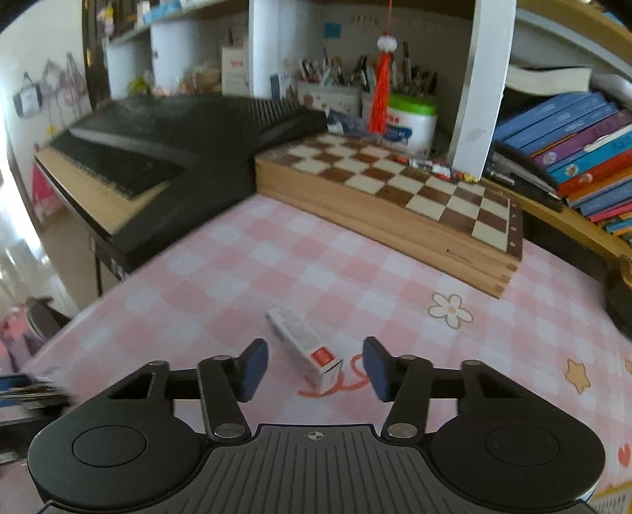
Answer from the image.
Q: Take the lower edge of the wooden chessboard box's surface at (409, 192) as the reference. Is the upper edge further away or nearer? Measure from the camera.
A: further away
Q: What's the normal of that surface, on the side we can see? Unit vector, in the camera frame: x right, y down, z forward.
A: [0.04, -0.75, -0.66]
